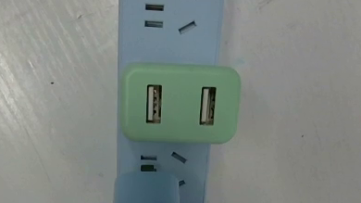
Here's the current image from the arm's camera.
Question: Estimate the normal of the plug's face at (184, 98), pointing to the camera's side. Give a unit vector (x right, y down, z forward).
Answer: x=0.12, y=0.06, z=-0.99

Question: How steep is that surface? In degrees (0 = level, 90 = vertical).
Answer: 2 degrees

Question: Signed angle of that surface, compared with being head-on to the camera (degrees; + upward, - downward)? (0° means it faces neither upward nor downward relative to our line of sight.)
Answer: -3

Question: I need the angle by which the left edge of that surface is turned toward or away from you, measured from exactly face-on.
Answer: 8 degrees toward

